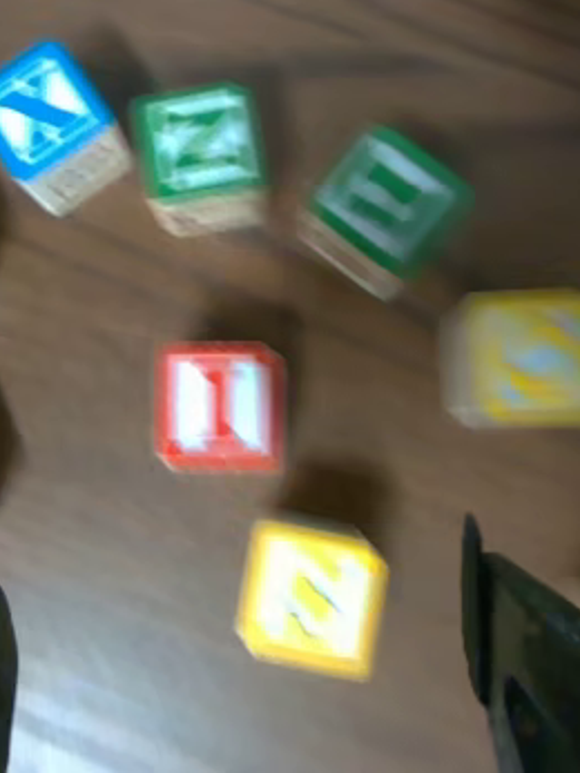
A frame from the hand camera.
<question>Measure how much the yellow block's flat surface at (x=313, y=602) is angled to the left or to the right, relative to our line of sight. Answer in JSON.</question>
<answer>{"direction": "right", "degrees": 3}</answer>
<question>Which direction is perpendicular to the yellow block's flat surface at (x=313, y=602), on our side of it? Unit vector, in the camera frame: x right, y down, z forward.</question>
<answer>(0.03, -0.07, -1.00)</answer>
